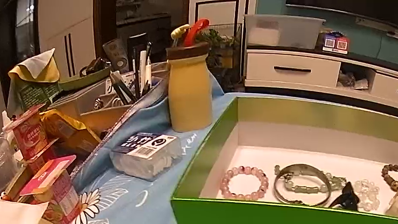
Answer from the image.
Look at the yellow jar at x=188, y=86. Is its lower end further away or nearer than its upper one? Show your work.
Ends: lower x=193, y=130; upper x=185, y=44
Axis, upper to lower (right, down, forward): x=0.14, y=0.95, z=0.27
Result: Further away.
